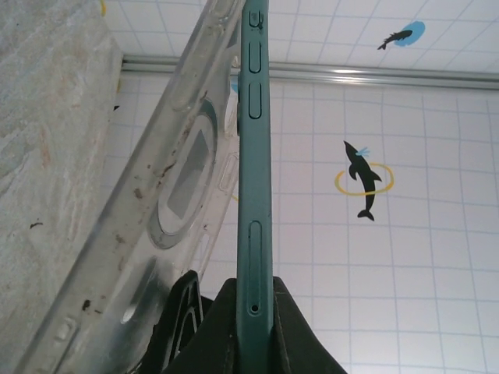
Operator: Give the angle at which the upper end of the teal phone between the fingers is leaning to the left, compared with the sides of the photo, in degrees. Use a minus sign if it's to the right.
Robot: 0
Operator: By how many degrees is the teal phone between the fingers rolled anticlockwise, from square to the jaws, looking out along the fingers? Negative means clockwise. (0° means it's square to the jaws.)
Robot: -1
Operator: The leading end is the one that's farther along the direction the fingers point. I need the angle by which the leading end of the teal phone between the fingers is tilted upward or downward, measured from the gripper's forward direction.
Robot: 46 deg up
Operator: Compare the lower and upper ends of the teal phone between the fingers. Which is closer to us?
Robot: lower
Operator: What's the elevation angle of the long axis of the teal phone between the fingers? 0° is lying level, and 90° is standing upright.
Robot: 2 deg
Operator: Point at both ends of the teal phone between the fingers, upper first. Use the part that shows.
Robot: (256, 0) and (254, 373)
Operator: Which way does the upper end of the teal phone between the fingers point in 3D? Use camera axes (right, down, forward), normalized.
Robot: [0.01, -0.96, 0.29]
